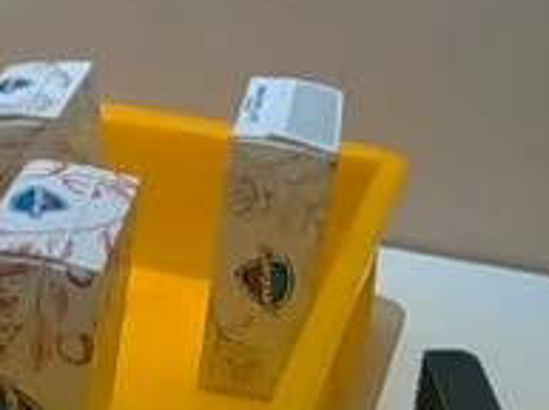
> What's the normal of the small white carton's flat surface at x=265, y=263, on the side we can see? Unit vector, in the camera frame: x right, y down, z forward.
(-0.16, 0.40, -0.90)
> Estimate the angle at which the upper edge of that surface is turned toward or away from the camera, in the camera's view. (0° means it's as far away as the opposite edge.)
toward by 27 degrees
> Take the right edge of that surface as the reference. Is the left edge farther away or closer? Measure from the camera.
farther away
